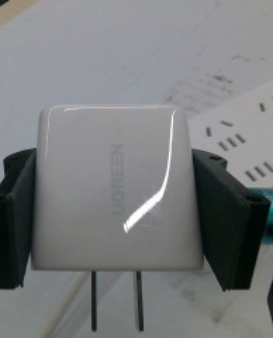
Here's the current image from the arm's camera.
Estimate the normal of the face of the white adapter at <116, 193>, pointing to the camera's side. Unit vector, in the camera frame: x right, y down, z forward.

[0.11, -0.18, -0.98]

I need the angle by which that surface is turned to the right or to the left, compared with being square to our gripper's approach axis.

4° to the left

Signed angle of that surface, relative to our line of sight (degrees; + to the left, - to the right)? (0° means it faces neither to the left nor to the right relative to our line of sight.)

-3

